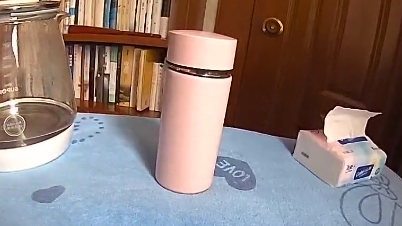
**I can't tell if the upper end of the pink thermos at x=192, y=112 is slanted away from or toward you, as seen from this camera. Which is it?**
Toward.

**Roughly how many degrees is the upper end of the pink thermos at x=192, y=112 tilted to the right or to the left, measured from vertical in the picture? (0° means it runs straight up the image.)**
7° right.

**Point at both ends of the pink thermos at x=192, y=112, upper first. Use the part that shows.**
x=201, y=30 and x=182, y=194

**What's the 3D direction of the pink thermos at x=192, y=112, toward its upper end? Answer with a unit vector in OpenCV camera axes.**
[0.12, -0.94, -0.31]

